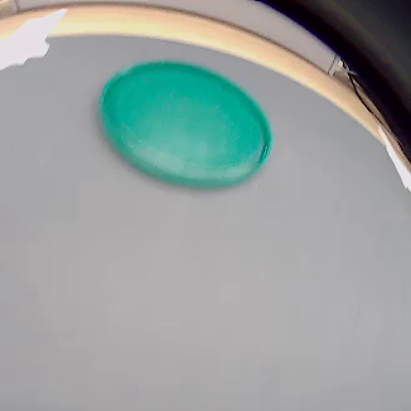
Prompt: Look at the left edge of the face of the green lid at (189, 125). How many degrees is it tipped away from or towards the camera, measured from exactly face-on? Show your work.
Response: Normal (right, down, forward): x=0.22, y=-0.40, z=-0.89
Result: towards by 13 degrees

